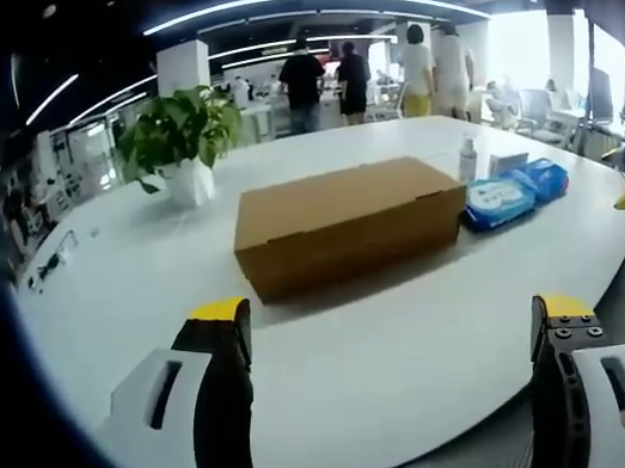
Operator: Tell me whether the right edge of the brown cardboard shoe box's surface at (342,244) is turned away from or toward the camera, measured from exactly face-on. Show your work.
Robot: Normal (right, down, forward): [0.20, 0.56, -0.81]
Result: Away
